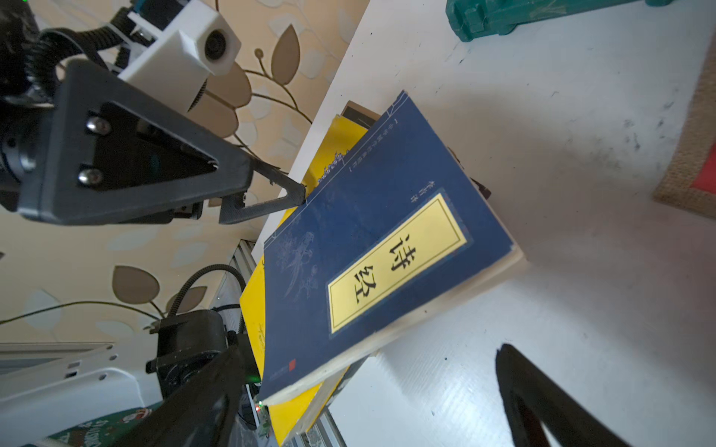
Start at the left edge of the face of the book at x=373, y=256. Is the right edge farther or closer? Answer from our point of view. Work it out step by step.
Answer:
Normal (right, down, forward): x=-0.71, y=-0.40, z=-0.59
Result: Closer.
